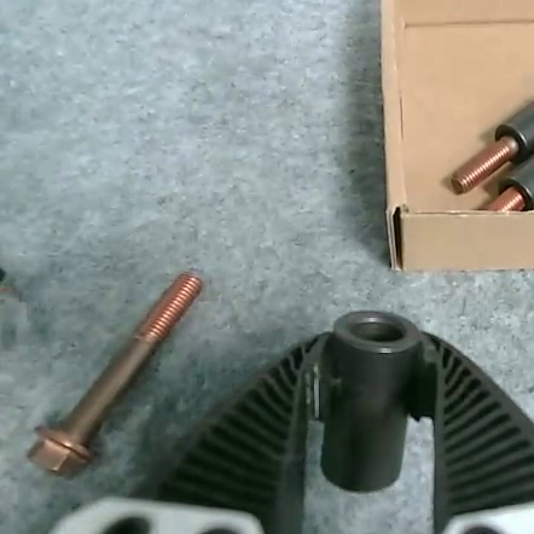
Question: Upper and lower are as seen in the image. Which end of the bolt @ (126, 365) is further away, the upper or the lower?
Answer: Upper.

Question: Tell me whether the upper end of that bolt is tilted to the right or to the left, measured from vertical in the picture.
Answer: Right.

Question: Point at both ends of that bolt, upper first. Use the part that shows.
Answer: (194, 274) and (48, 471)

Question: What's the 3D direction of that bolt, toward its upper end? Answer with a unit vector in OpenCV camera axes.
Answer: [0.48, -0.75, 0.45]

